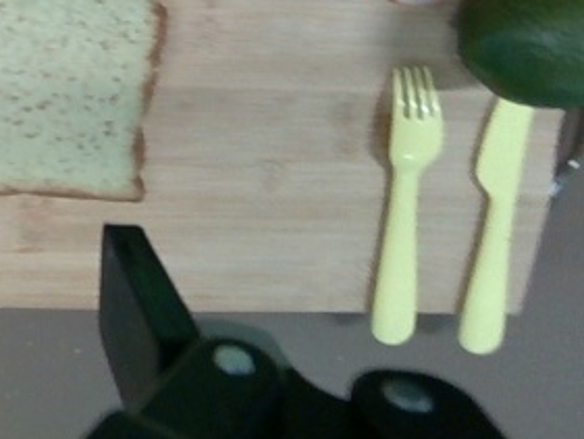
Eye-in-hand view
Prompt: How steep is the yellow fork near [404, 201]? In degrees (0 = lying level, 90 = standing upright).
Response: 2°.

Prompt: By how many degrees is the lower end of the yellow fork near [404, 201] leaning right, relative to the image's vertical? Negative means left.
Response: -6

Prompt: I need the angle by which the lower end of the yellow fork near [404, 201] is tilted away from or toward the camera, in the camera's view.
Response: 32° away.

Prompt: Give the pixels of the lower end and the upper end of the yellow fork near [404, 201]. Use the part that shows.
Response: [388, 343] and [419, 66]

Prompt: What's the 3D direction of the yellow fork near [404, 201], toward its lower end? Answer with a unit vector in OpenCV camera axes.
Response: x=-0.10, y=0.82, z=0.56

